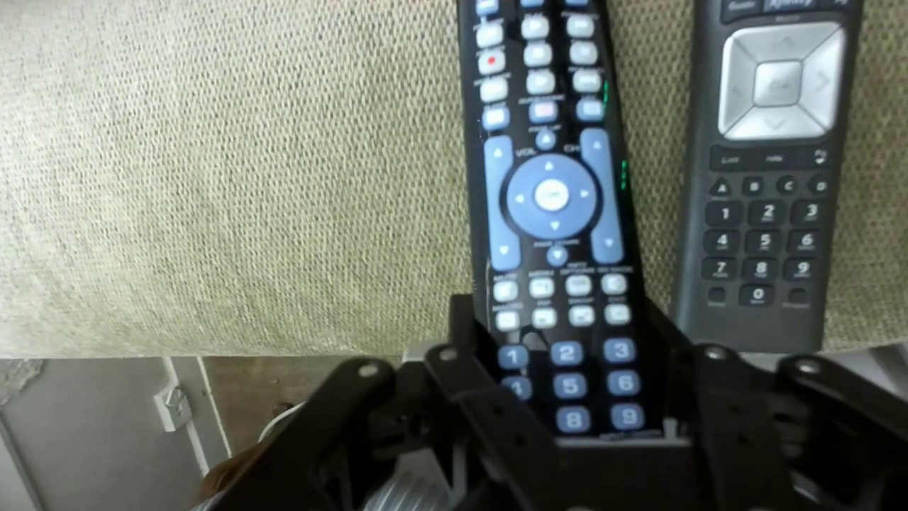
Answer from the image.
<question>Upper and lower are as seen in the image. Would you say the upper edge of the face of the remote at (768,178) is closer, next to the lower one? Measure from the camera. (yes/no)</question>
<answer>yes</answer>
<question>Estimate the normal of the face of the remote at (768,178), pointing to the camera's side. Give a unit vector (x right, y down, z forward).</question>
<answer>x=-0.25, y=0.27, z=-0.93</answer>
